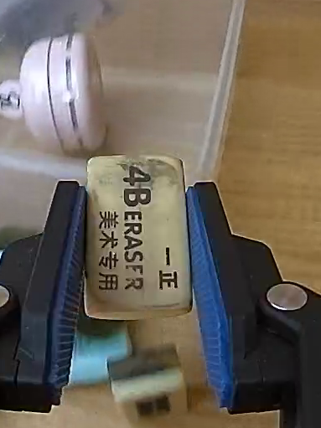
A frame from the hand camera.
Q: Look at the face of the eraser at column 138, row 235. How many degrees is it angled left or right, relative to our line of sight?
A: 0 degrees
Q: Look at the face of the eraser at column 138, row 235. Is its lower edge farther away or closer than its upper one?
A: closer
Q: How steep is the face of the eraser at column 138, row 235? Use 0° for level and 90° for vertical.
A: 17 degrees
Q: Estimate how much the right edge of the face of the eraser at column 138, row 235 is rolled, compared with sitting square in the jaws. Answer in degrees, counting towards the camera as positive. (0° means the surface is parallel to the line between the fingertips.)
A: 1
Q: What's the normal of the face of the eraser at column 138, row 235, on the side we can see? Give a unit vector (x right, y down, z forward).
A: [0.04, -0.38, -0.92]
